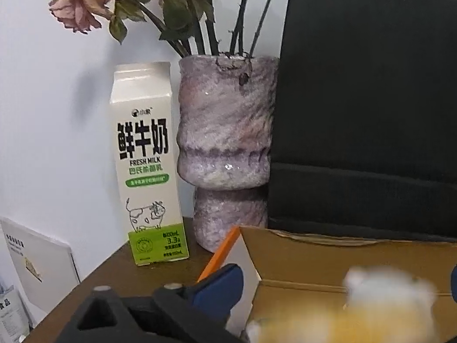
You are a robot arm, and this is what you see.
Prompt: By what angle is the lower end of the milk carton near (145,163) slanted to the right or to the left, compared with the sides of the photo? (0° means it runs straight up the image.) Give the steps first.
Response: Ends: lower (160,263); upper (143,63)
Result: right by 5°

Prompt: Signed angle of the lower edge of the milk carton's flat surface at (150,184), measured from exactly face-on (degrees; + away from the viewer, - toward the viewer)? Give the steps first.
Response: Normal (right, down, forward): x=0.21, y=0.28, z=-0.94
Result: 18

